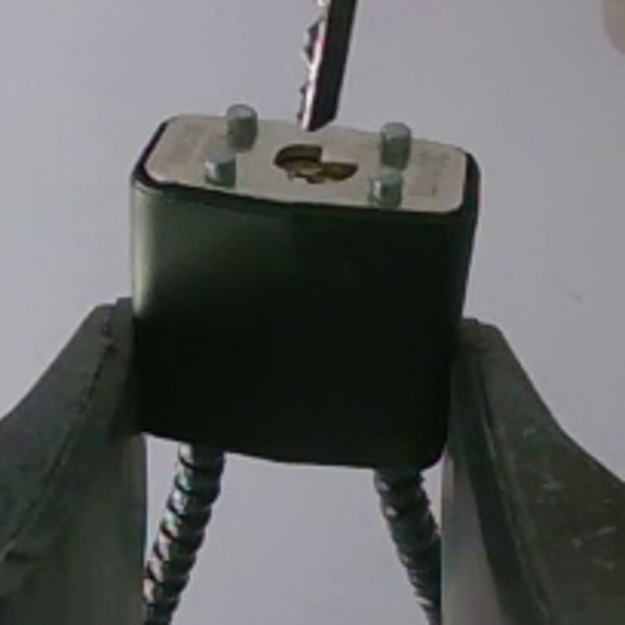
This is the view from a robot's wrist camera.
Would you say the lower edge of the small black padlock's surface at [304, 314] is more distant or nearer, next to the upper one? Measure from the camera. more distant
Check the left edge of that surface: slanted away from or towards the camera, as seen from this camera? away
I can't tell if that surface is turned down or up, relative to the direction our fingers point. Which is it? up
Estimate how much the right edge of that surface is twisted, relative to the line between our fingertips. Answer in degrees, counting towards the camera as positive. 5
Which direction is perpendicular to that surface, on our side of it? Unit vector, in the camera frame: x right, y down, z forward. x=-0.14, y=0.45, z=-0.88
